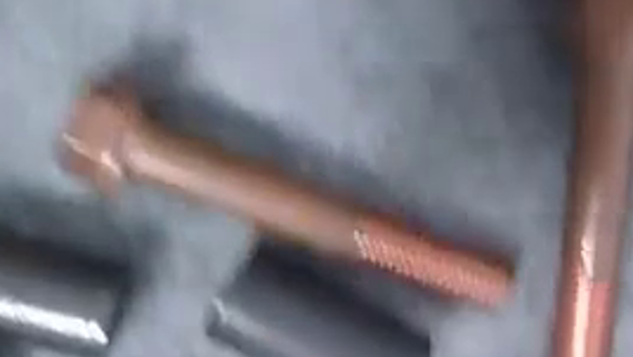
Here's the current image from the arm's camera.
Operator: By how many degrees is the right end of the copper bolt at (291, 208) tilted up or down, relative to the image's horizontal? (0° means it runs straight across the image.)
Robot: down by 21°
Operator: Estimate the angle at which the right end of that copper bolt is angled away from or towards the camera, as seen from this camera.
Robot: away from the camera by 8°
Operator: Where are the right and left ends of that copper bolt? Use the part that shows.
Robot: (509, 291) and (66, 121)
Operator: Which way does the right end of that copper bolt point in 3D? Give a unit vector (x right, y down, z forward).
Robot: (0.92, 0.36, 0.14)
